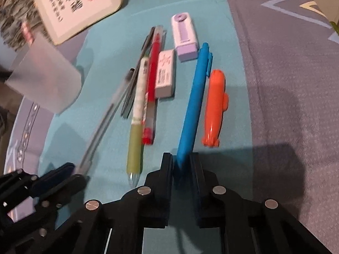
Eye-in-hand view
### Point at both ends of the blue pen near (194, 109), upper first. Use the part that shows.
(208, 42) and (178, 175)

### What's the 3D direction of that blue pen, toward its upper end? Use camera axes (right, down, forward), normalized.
(0.25, -0.93, 0.28)

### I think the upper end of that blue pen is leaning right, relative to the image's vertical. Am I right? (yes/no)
yes

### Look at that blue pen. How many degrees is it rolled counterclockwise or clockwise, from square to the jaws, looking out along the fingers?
clockwise by 16 degrees

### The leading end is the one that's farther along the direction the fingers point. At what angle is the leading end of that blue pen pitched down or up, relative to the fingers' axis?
up by 53 degrees

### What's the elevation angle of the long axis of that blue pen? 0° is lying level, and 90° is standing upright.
1 degree

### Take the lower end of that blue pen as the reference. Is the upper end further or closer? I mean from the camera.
further

